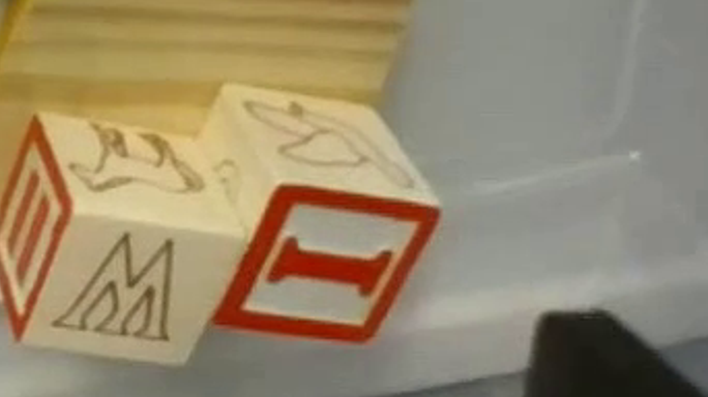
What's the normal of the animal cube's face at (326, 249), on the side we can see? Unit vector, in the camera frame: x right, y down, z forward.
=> x=0.36, y=0.57, z=-0.74
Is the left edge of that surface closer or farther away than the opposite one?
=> closer
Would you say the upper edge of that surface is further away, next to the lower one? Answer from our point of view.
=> no
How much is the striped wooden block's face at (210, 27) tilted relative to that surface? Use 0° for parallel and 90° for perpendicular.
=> 5°
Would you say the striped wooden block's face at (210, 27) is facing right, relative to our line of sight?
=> yes
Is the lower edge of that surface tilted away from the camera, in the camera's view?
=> yes
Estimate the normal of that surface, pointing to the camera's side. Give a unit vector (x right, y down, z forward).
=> x=0.38, y=0.49, z=-0.78
